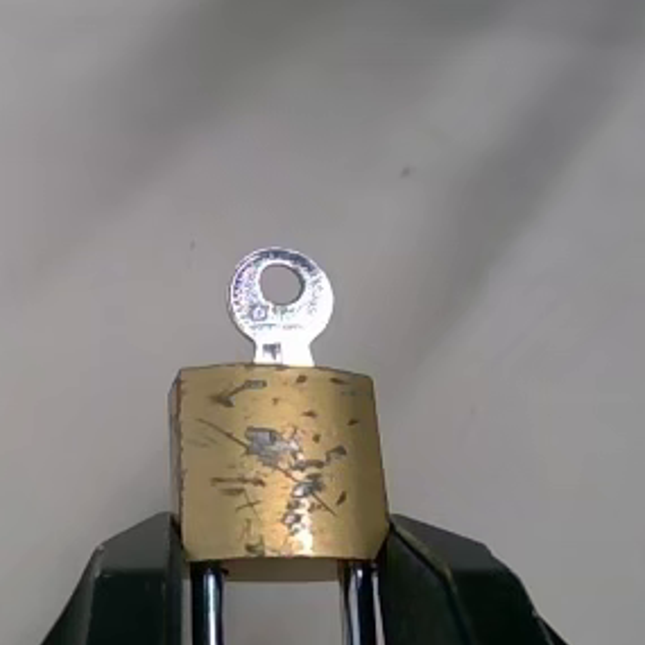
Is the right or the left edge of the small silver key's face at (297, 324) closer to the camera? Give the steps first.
Normal (right, down, forward): x=0.22, y=-0.52, z=-0.83
Result: the left edge
